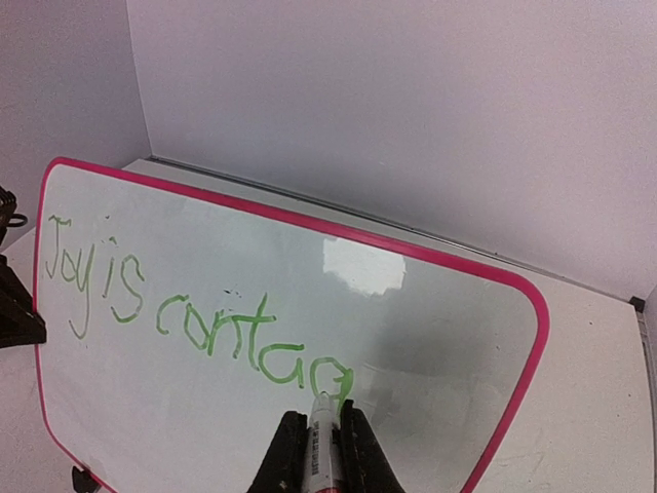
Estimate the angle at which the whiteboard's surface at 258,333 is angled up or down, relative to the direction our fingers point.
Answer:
25° up
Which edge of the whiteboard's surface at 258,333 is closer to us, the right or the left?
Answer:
The right edge
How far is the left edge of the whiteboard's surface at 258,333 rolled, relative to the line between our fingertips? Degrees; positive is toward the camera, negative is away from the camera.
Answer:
-16
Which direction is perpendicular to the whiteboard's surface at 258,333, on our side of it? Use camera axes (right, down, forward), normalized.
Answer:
x=-0.25, y=0.02, z=-0.97
